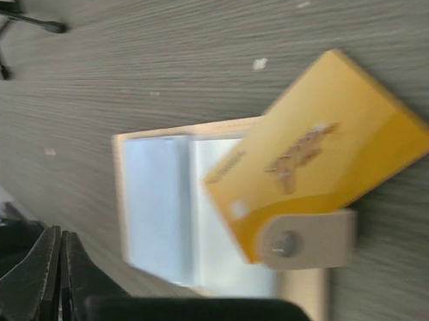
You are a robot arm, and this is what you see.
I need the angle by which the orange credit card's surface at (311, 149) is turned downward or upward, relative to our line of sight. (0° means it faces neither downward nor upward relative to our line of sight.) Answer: 7° up
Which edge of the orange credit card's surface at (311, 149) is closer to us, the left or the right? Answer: right
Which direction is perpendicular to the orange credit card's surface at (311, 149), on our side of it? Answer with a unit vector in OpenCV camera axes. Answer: [-0.63, -0.09, -0.77]
